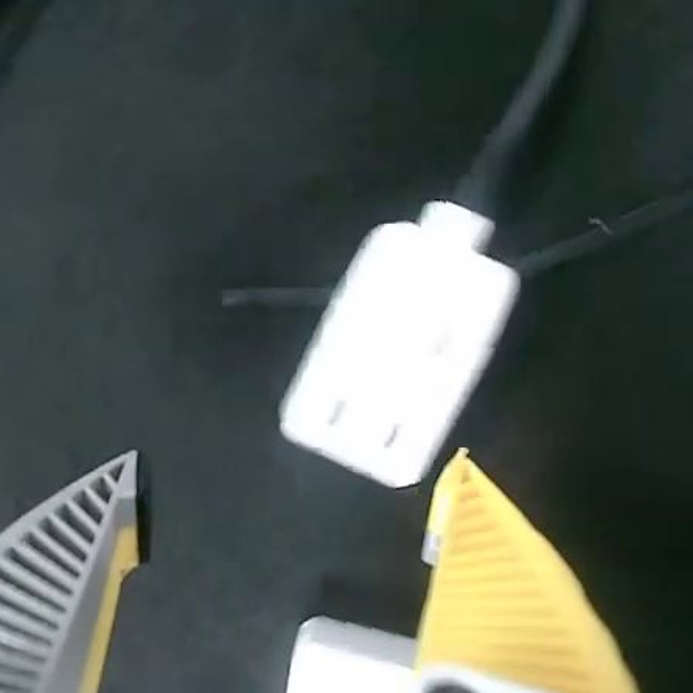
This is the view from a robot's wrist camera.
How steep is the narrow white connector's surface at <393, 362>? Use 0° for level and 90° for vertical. 2°.
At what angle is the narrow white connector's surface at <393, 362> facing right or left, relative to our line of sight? Right by 4°.
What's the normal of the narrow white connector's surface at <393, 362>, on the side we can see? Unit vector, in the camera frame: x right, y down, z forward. x=0.02, y=0.00, z=-1.00
